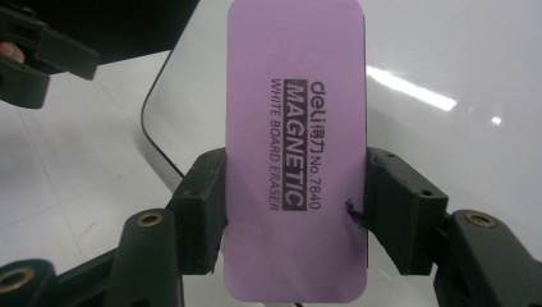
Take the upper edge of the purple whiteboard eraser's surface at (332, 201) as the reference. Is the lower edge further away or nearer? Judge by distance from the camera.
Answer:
Further away.
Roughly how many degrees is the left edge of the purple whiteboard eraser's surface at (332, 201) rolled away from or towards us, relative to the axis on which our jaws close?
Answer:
Away by 2°.
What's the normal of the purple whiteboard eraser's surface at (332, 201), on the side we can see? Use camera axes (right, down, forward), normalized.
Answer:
(-0.03, 0.08, -1.00)
